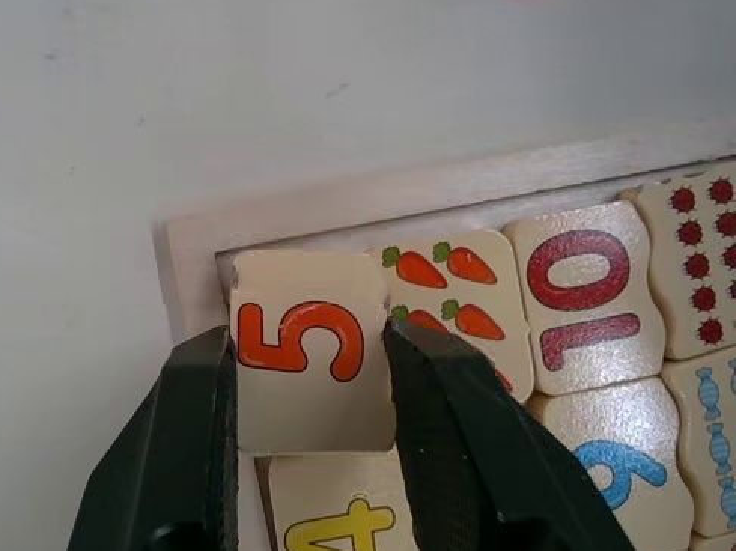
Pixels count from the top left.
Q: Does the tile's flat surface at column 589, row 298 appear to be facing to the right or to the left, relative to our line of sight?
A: Right
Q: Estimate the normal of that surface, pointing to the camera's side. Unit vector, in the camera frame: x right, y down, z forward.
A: (0.26, -0.01, -0.97)
